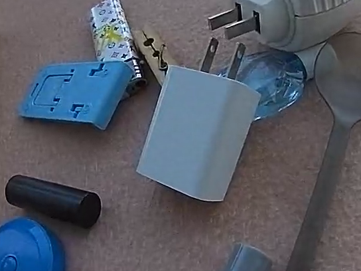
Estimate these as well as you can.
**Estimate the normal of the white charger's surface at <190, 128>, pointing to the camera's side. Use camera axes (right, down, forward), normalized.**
[-0.54, -0.14, -0.83]

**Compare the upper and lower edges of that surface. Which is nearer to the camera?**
lower

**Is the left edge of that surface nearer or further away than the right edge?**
further away

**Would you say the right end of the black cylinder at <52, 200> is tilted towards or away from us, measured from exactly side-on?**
towards

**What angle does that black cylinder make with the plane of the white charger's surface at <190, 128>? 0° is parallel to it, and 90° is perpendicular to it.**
8°

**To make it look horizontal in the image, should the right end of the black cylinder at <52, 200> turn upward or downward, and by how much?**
turn it up by 17°

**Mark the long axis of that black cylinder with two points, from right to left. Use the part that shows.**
<100, 214> and <5, 186>

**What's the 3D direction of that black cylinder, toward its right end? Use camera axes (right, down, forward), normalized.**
[0.89, 0.16, -0.43]

